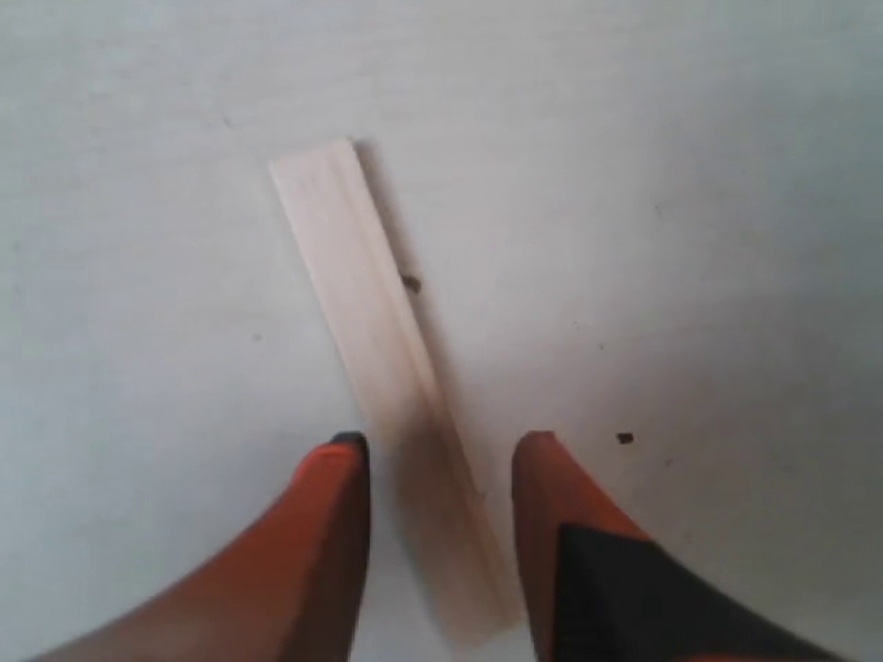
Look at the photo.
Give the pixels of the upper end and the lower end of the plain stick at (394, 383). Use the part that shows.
(309, 148) and (485, 639)
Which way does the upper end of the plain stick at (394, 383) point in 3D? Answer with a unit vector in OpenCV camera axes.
(-0.34, -0.94, -0.03)
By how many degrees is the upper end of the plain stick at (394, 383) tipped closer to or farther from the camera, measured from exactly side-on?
Closer to the camera by 5 deg.
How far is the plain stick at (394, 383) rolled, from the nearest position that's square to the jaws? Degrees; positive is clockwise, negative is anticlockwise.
-21
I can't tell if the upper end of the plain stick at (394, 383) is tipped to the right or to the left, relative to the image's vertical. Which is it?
To the left.
